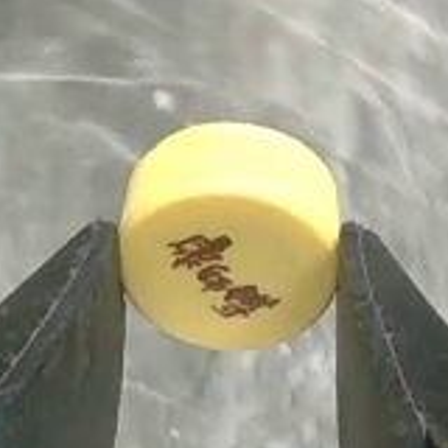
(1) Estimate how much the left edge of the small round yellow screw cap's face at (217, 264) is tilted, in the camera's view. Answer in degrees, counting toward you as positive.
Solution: 0
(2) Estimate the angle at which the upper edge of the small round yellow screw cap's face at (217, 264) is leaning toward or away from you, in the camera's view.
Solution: 45 deg toward
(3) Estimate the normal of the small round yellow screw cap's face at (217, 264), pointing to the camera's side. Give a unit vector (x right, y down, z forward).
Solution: x=0.01, y=0.68, z=-0.74
